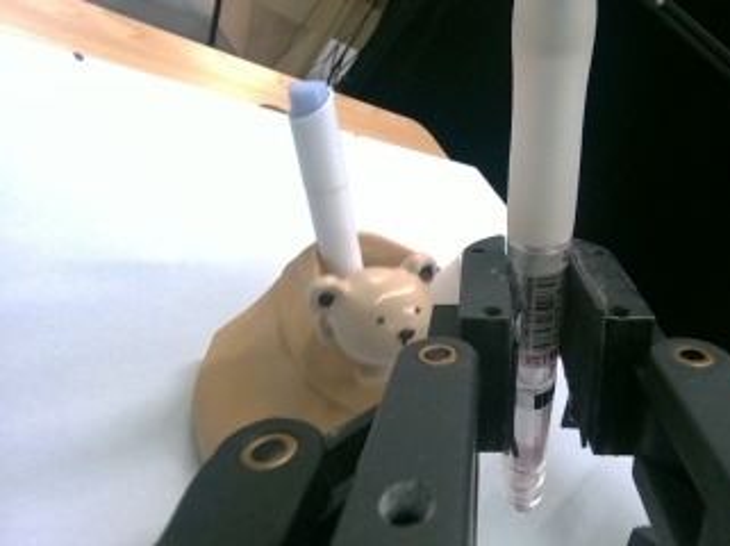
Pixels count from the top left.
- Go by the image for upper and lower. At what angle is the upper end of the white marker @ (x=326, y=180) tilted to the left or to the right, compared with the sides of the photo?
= Left by 10 deg
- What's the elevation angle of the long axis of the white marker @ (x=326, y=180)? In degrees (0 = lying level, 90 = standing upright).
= 49 deg
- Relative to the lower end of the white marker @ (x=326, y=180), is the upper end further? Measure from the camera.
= No
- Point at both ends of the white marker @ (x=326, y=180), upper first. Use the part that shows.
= (x=307, y=80) and (x=343, y=273)
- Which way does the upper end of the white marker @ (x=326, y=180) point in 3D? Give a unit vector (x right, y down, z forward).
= (-0.13, -0.85, -0.51)
